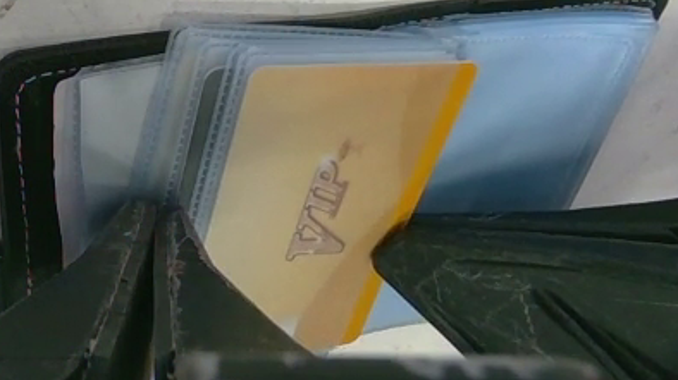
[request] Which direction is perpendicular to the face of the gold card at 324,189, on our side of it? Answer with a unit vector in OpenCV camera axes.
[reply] (0.49, 0.59, -0.64)
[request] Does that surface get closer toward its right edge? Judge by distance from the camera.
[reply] no
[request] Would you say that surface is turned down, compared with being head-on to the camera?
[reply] yes
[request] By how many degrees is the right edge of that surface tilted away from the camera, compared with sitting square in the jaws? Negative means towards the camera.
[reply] 21
